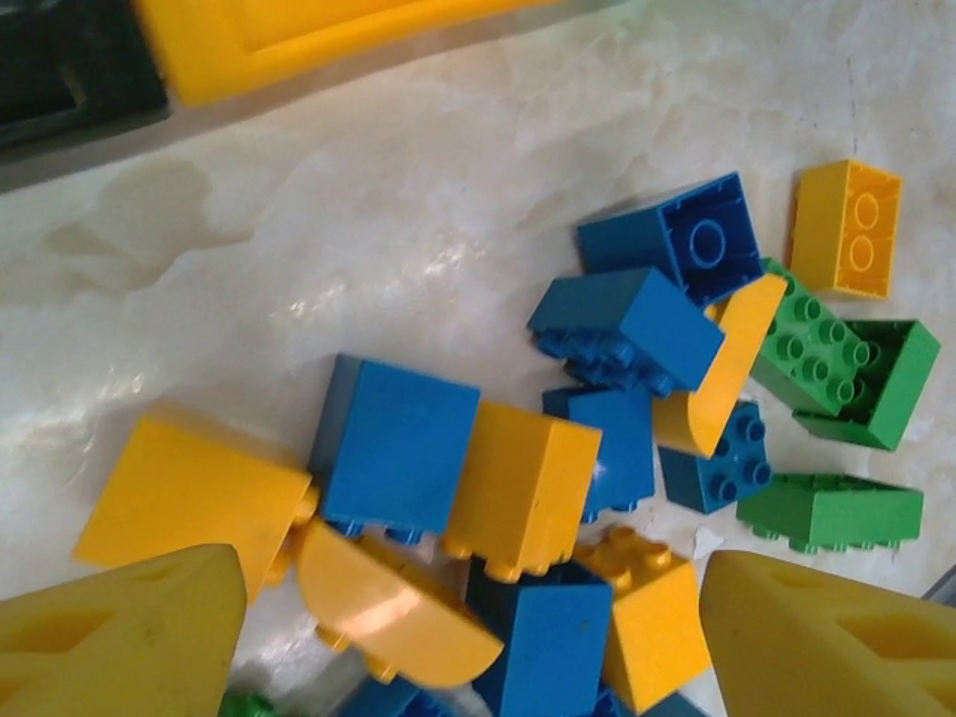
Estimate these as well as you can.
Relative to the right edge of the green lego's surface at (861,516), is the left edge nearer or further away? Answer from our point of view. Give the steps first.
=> Normal (right, down, forward): [0.38, 0.07, -0.92]
Result: Nearer
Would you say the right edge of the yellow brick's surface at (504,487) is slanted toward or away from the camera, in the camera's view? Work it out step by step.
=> Normal (right, down, forward): [-0.51, -0.19, -0.84]
Result: Toward the camera
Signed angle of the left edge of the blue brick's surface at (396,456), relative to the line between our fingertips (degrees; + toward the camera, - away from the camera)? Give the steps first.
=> Normal (right, down, forward): [0.39, 0.04, -0.92]
Line between the fingertips: [1.00, 0.01, 0.01]
Result: 22
